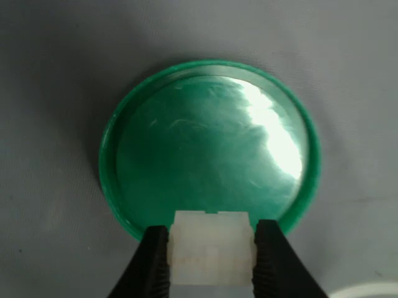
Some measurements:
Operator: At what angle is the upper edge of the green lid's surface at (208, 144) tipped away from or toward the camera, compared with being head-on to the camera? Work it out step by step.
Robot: Normal (right, down, forward): [0.04, 0.37, -0.93]
Result: toward by 21 deg
